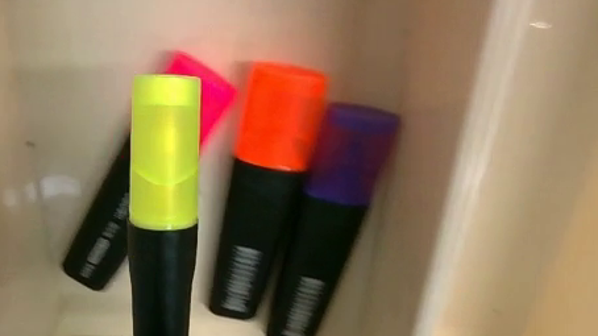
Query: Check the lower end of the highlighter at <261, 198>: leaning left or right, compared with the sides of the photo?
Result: left
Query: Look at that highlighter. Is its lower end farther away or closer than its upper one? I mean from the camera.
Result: farther away
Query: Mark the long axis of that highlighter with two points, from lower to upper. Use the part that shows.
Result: <231, 317> and <294, 66>
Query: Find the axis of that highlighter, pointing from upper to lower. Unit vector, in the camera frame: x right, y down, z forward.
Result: x=-0.24, y=0.92, z=0.30
